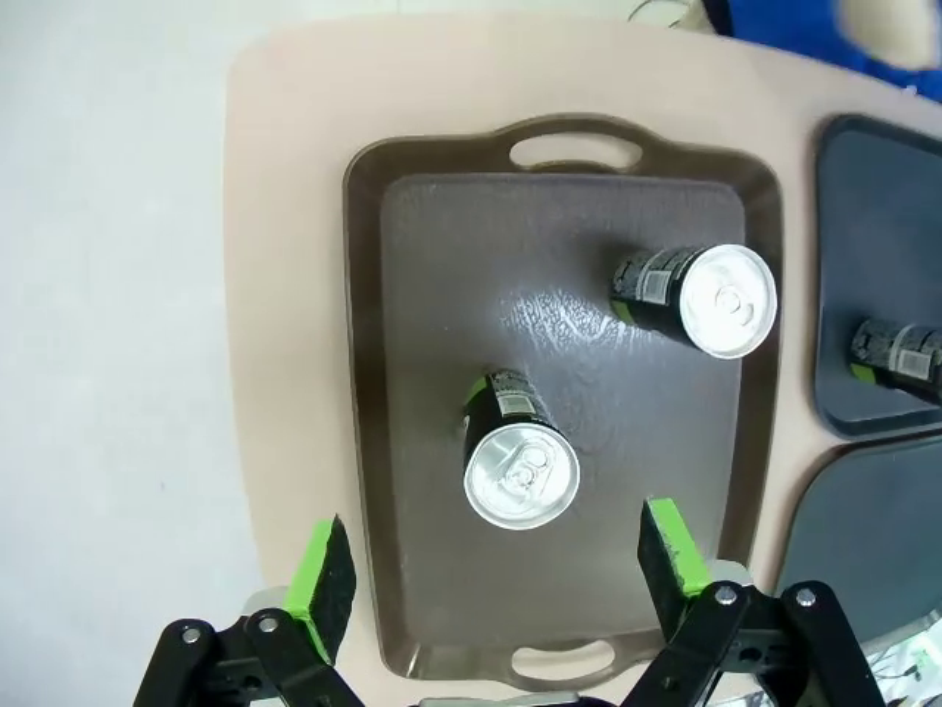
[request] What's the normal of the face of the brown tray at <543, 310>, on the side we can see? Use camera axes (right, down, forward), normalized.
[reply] [0.02, 0.18, -0.98]
